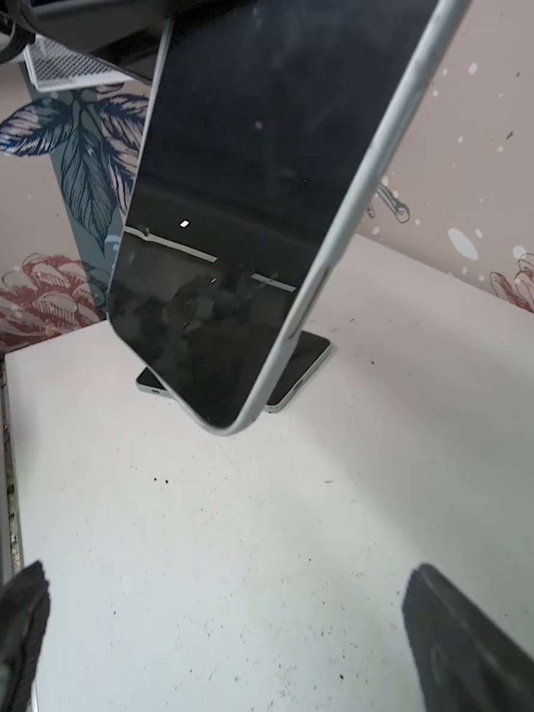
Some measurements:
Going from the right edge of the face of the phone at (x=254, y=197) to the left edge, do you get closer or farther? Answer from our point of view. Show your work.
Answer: Normal (right, down, forward): (-0.56, 0.18, -0.81)
Result: farther
